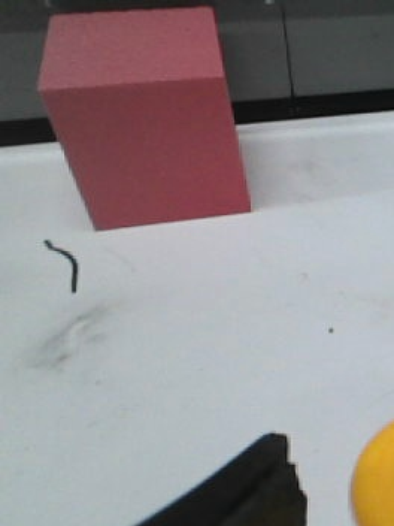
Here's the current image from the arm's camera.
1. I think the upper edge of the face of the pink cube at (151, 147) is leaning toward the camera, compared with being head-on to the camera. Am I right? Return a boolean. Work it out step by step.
Normal (right, down, forward): (0.04, 0.67, -0.74)
Result: True
